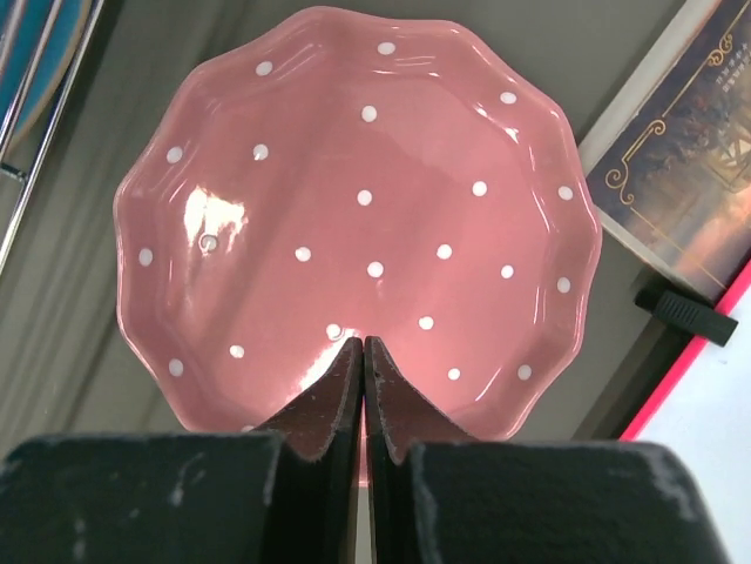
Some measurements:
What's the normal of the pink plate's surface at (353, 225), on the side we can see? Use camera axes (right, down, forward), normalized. x=0.11, y=0.23, z=-0.97
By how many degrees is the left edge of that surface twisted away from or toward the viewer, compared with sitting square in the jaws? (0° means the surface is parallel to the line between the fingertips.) Toward by 5°.
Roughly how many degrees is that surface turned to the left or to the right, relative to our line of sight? Right by 4°.
